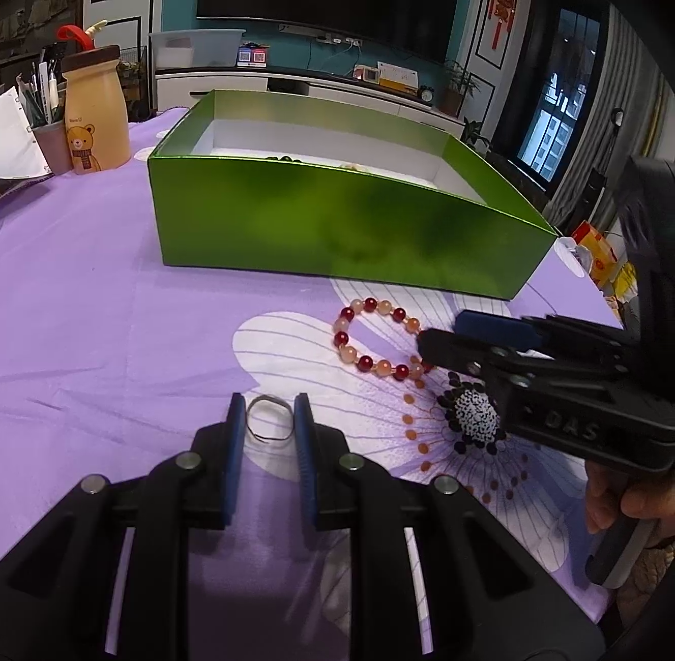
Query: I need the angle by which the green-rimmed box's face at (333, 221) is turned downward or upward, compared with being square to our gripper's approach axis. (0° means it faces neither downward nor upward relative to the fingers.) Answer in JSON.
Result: {"direction": "down", "degrees": 37}
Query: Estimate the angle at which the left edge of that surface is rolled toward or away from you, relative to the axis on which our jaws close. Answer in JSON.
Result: {"direction": "away", "degrees": 1}
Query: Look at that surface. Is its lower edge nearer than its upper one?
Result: nope
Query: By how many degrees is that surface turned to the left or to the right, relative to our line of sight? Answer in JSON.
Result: {"direction": "right", "degrees": 10}
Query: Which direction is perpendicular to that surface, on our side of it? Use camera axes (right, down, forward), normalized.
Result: (0.12, 0.81, -0.57)
